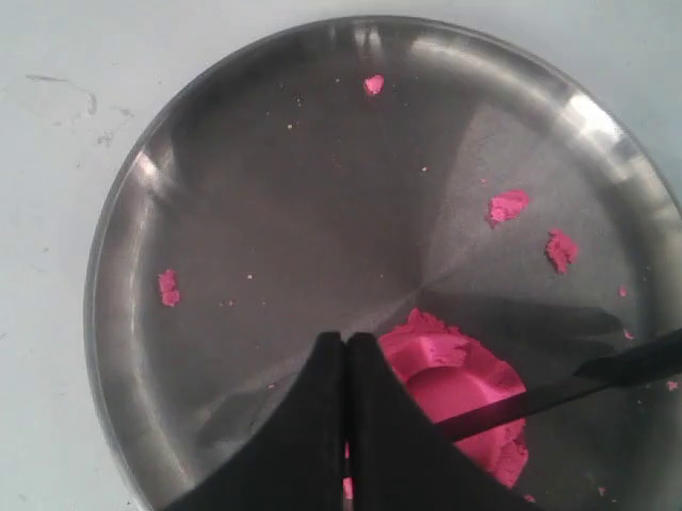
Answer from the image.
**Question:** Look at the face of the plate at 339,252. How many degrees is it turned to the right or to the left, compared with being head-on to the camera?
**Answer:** 10 degrees to the right

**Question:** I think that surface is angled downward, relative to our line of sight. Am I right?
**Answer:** no

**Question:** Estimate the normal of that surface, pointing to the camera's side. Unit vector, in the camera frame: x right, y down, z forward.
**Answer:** [0.16, -0.25, -0.95]

